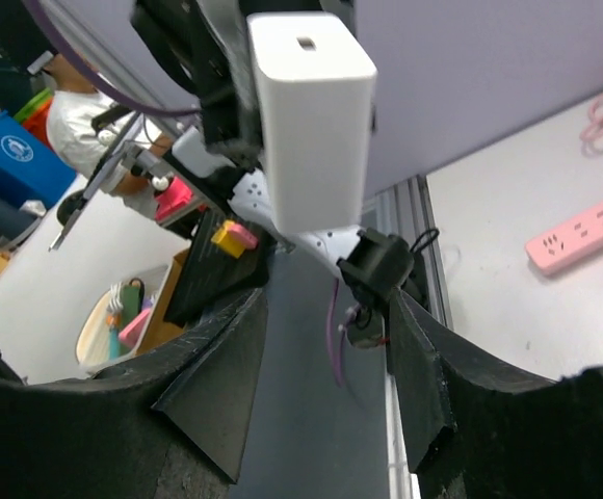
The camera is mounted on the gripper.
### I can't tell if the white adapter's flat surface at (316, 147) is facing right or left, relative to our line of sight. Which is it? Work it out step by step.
Normal (right, down, forward): x=0.10, y=0.72, z=-0.69
Result: right

